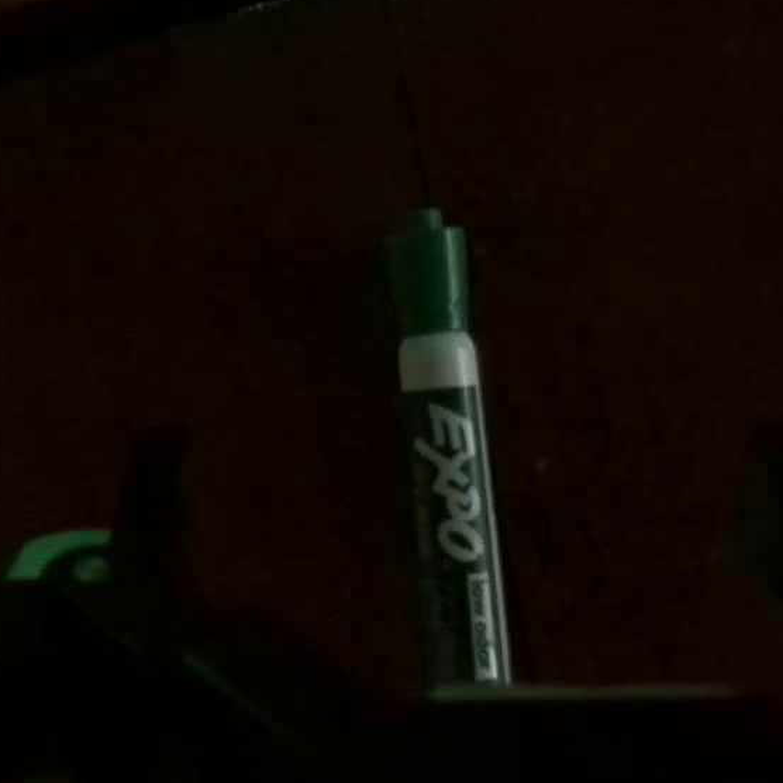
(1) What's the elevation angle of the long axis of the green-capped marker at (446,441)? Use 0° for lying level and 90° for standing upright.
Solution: 0°
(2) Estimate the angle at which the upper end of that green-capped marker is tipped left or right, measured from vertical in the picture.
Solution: Left by 6°
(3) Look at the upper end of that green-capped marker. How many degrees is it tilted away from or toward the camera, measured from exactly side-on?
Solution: Toward the camera by 3°
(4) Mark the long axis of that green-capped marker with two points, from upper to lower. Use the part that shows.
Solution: (422,210) and (472,686)
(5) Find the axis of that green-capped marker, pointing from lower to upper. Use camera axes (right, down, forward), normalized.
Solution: x=-0.10, y=-1.00, z=-0.01
